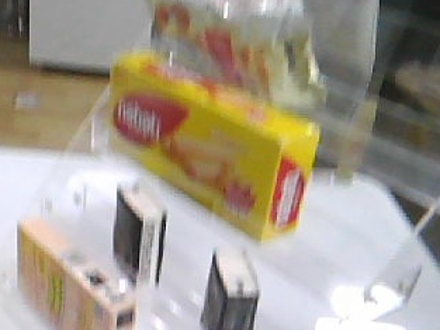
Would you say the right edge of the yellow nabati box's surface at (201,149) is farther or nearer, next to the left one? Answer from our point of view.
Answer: Nearer.
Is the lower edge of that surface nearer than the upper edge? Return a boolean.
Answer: False
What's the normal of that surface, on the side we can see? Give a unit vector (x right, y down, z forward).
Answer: [-0.72, 0.24, -0.65]
